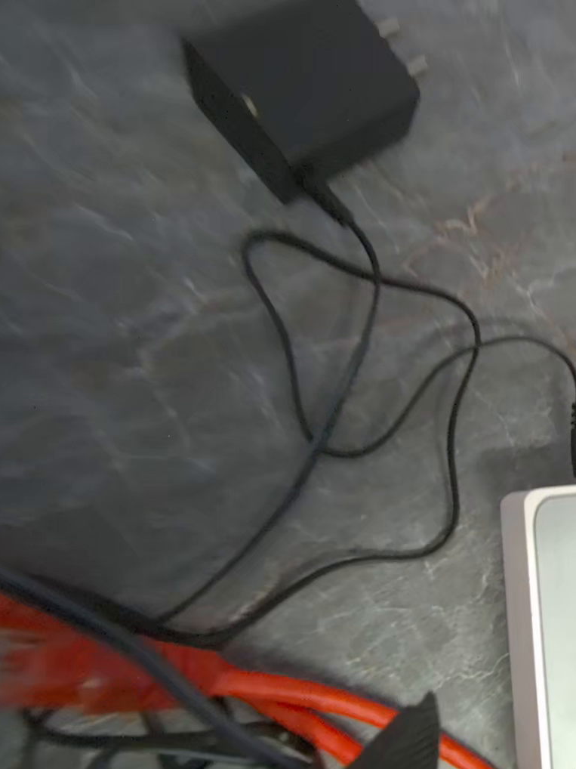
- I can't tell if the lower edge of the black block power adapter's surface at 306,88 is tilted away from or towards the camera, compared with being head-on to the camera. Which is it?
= Towards
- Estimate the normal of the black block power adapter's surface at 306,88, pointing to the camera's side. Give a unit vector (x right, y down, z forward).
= x=0.01, y=-0.20, z=-0.98
